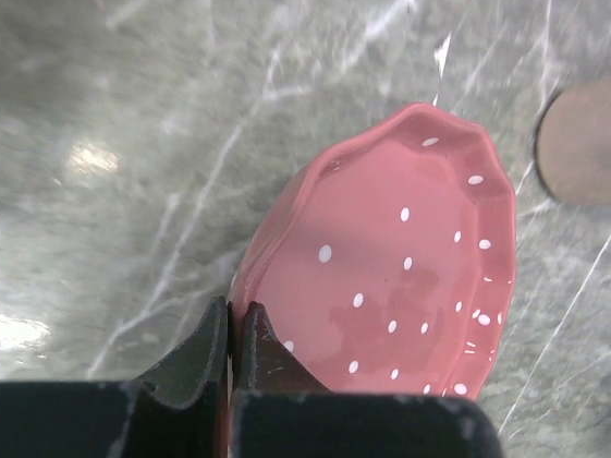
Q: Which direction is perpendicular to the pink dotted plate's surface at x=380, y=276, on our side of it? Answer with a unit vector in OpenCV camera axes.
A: x=0.53, y=0.09, z=-0.84
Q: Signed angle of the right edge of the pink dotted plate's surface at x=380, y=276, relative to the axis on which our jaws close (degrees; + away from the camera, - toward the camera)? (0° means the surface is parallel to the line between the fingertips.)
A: 27
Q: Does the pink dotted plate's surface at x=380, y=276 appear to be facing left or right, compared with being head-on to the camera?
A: right
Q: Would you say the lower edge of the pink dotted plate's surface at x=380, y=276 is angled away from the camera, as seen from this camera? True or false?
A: true
